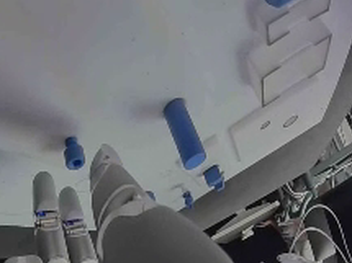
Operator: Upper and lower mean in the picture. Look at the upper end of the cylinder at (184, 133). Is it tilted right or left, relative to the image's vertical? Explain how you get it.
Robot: Ends: upper (170, 102); lower (197, 165)
Result: Left.
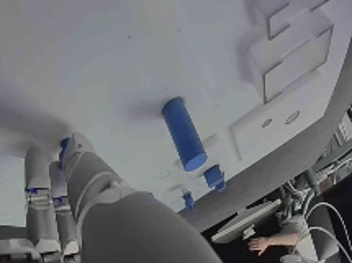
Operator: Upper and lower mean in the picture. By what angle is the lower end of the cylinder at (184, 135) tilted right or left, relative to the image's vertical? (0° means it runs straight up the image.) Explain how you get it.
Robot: Ends: lower (198, 168); upper (169, 101)
Result: 23 degrees right.
